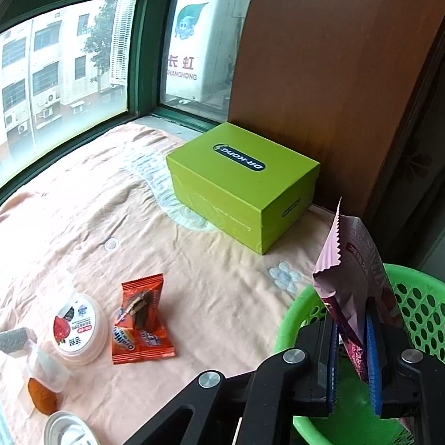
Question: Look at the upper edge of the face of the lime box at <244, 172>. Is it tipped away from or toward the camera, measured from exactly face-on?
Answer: away

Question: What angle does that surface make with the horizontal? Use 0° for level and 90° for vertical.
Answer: 6 degrees

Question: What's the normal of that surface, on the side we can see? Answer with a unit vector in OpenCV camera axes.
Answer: (-0.12, -0.68, -0.72)

